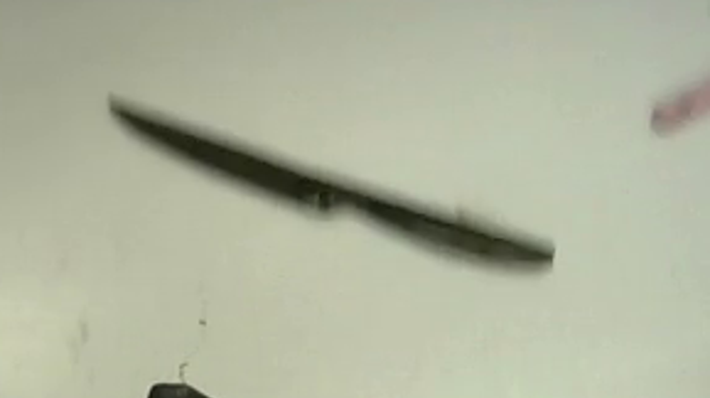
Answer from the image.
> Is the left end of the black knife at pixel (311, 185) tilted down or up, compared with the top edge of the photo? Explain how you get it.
Ends: left (103, 115); right (550, 265)
Result: Up
